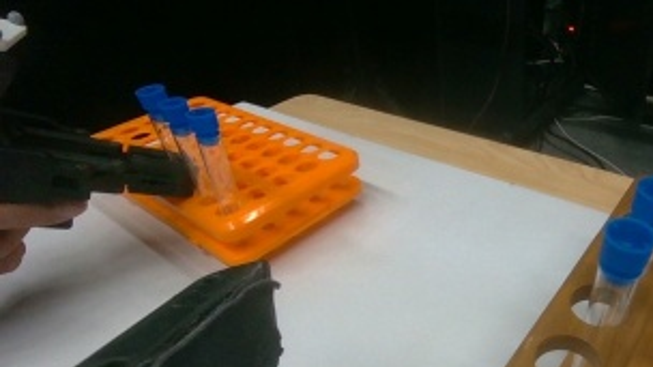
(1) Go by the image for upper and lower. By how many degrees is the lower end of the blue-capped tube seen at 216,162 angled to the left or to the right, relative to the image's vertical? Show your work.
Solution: Ends: lower 231,212; upper 200,109
Result: 17 deg to the right
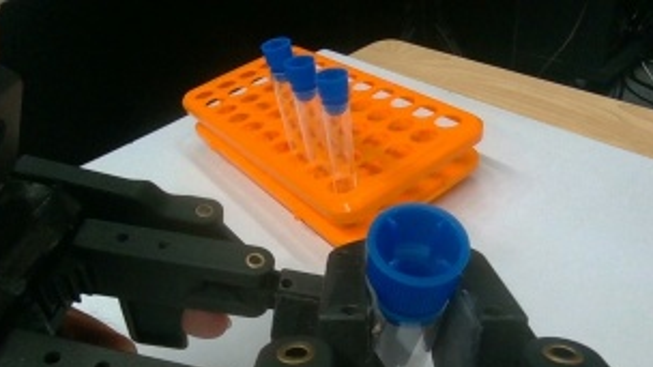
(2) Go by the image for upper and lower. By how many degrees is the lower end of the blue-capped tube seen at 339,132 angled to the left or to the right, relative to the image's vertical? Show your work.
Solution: Ends: lower 345,192; upper 332,69
Result: 6 deg to the right
